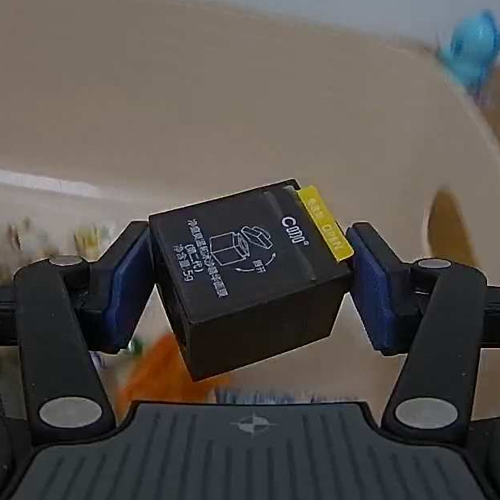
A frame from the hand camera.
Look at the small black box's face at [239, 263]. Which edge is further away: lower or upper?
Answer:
Upper
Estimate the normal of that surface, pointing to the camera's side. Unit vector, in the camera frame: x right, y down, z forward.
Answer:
(0.03, -0.57, -0.82)
